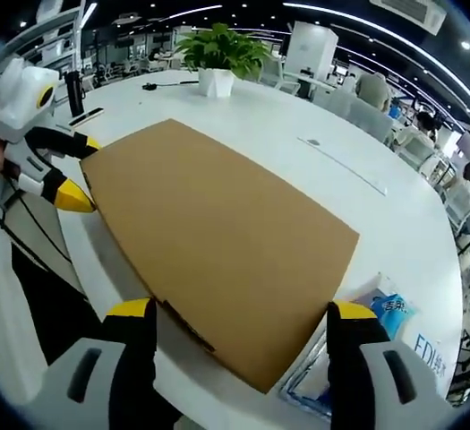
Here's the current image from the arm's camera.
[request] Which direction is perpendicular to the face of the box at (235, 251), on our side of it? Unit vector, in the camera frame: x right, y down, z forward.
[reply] x=0.11, y=-0.63, z=-0.77
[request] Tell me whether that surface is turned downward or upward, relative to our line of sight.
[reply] upward
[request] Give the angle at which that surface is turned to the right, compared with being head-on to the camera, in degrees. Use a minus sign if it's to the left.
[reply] 7
